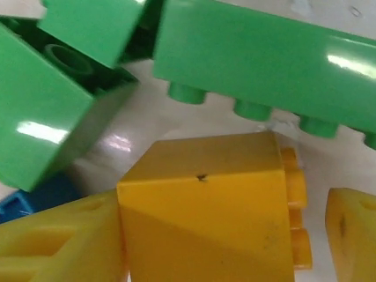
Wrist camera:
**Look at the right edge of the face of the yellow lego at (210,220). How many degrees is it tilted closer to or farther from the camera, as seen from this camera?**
7° closer

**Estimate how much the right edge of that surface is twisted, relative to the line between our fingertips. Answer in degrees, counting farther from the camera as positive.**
-3

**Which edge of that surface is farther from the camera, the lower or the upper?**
lower

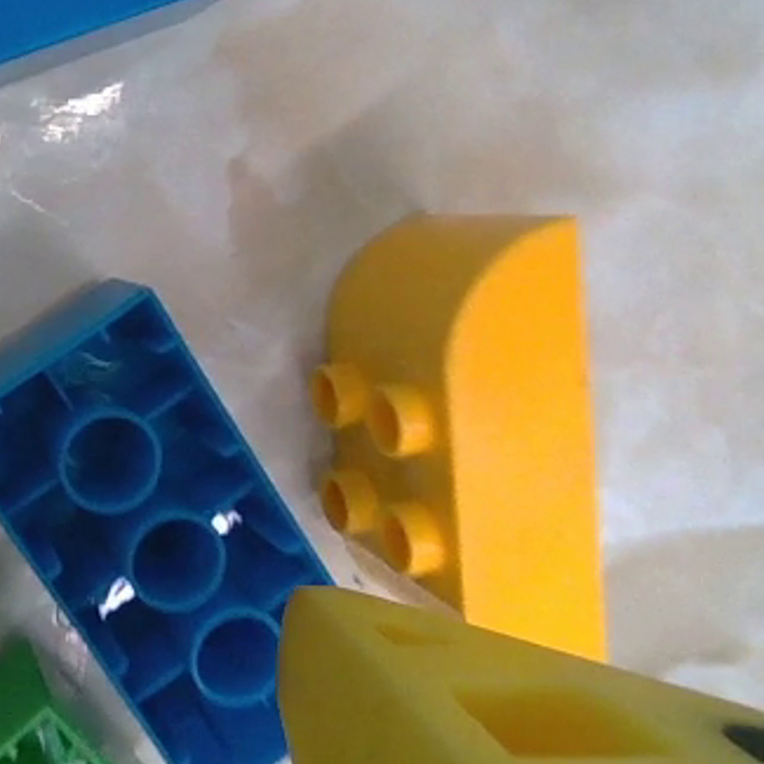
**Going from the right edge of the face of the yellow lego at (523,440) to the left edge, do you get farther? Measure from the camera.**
no

